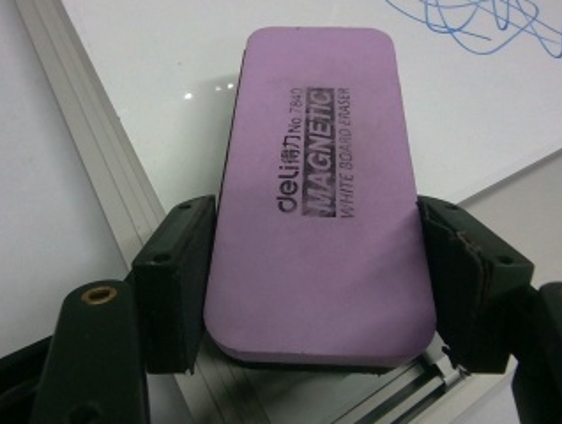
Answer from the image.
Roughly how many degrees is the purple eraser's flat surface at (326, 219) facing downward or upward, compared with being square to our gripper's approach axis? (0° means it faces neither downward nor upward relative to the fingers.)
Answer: Upward by 45°.
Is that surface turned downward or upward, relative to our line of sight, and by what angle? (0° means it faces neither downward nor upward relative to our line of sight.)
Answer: Upward by 27°.
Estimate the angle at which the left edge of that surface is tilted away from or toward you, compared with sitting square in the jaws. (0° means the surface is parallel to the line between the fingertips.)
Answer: Toward me by 1°.
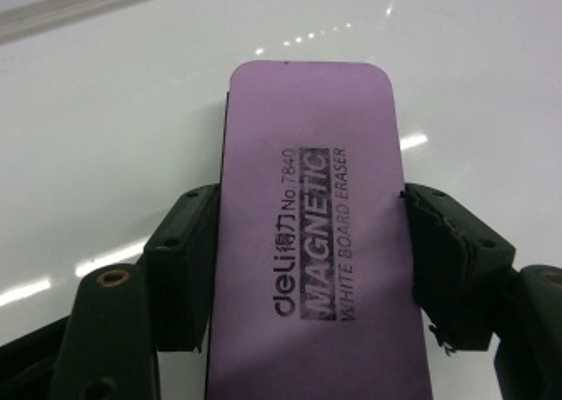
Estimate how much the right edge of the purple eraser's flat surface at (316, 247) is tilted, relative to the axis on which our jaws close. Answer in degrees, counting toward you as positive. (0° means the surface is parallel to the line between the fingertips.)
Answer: -2
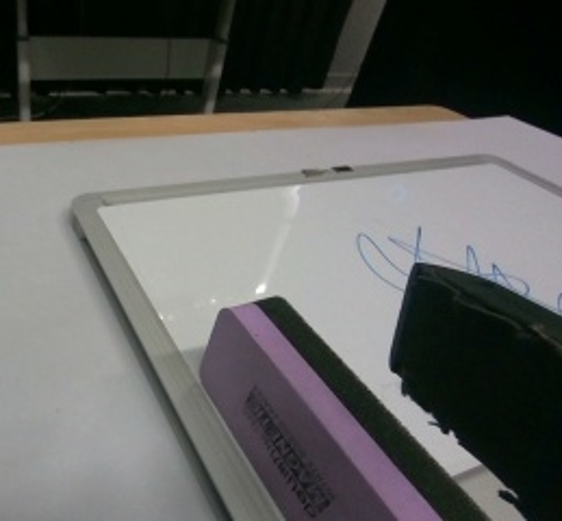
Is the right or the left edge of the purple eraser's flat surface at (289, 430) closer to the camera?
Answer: The right edge.
